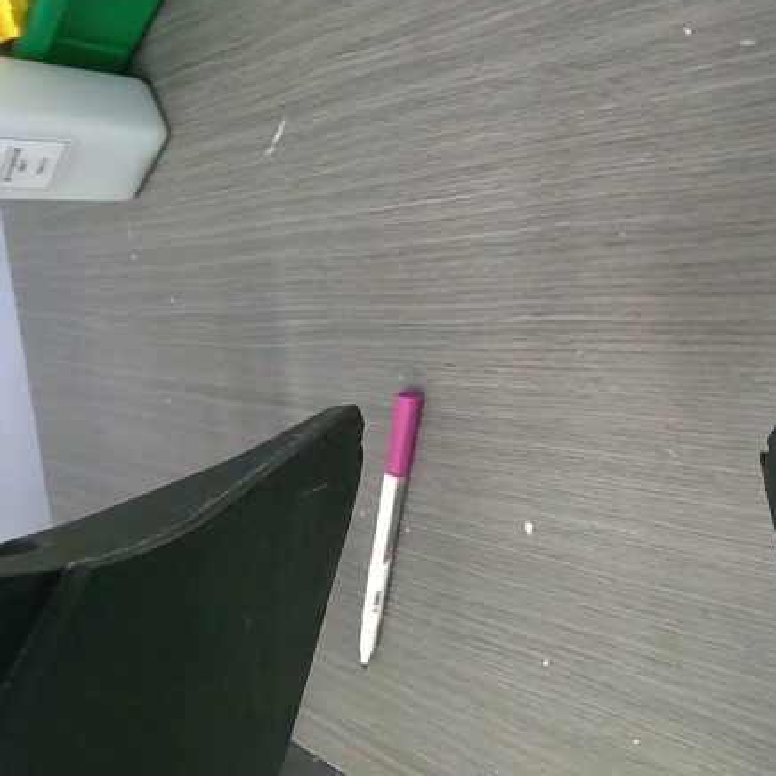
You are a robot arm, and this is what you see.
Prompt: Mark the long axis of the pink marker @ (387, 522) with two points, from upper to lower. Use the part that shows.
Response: (410, 391) and (363, 666)

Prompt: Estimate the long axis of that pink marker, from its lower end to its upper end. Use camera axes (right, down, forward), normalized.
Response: [0.13, -0.89, -0.44]

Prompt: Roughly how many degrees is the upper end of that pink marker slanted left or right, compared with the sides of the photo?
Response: 10° right

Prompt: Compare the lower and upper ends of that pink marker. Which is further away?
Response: lower

